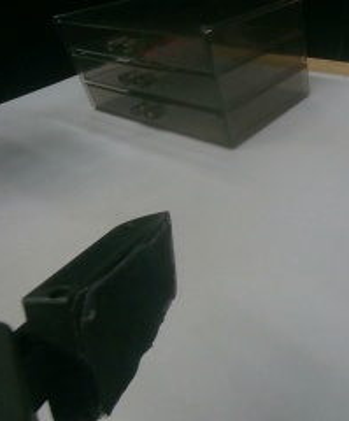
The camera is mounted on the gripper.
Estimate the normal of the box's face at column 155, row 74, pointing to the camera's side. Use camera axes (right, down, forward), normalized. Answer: [-0.73, 0.54, -0.41]
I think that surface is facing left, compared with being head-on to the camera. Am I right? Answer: Yes
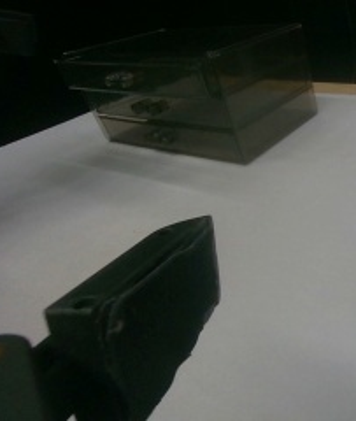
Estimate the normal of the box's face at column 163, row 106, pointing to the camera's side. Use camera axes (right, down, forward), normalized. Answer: [-0.72, 0.55, -0.43]
